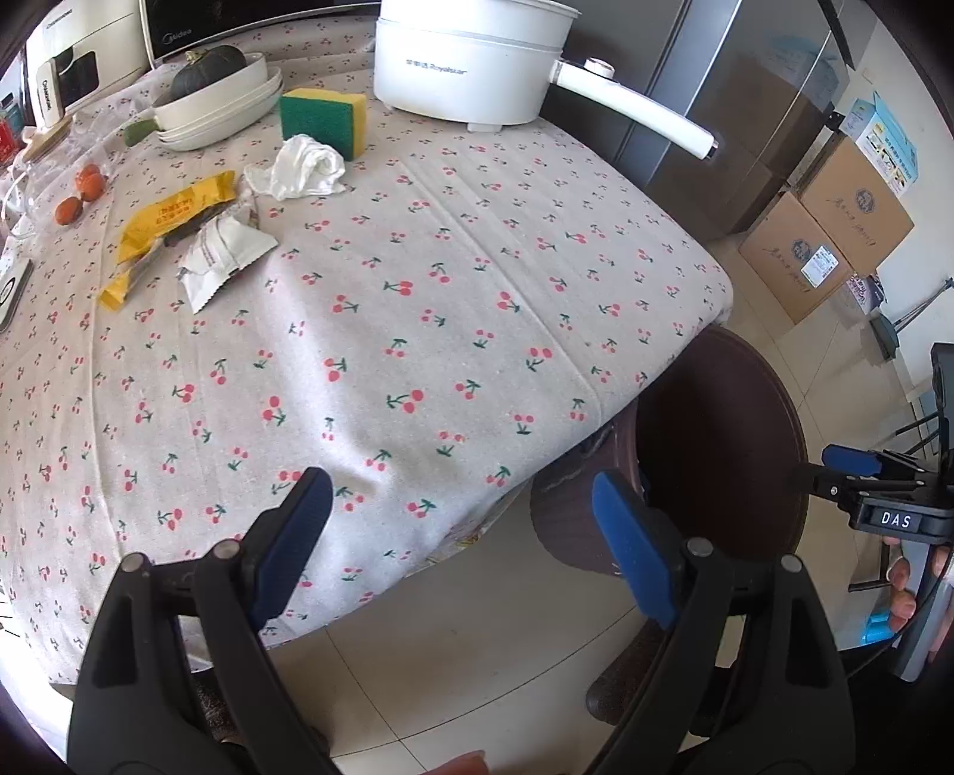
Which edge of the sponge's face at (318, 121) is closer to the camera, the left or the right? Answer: right
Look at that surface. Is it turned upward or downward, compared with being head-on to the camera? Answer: down
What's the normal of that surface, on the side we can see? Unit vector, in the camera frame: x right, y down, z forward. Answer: x=-0.35, y=0.78, z=-0.52
